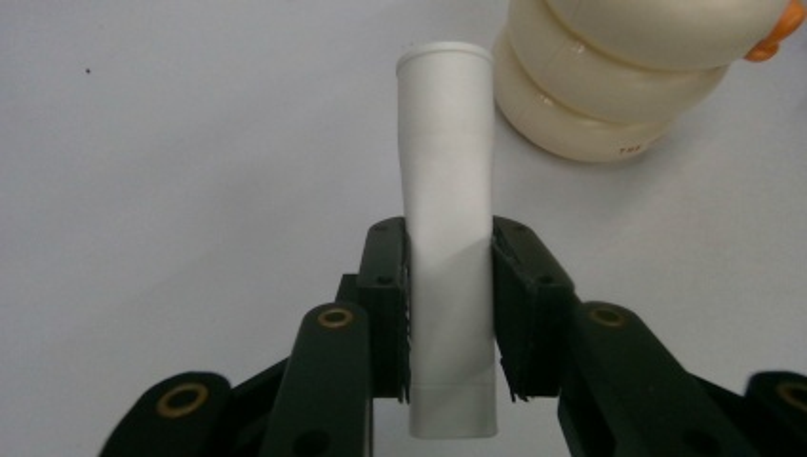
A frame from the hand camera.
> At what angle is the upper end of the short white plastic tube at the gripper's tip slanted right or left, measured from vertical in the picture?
1° left
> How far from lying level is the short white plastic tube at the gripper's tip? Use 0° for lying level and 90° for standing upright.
17°
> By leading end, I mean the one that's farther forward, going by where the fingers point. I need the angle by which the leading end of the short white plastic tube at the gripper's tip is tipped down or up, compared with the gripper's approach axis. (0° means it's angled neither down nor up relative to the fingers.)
65° up
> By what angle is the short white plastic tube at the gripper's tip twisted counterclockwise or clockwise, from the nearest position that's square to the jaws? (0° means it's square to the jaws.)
1° counterclockwise
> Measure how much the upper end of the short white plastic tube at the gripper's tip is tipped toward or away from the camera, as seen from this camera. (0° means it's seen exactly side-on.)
6° away from the camera
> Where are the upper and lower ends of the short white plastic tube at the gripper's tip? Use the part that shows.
(443, 42) and (453, 438)
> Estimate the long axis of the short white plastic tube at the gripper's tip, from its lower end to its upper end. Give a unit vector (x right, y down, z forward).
(-0.01, -0.99, 0.11)
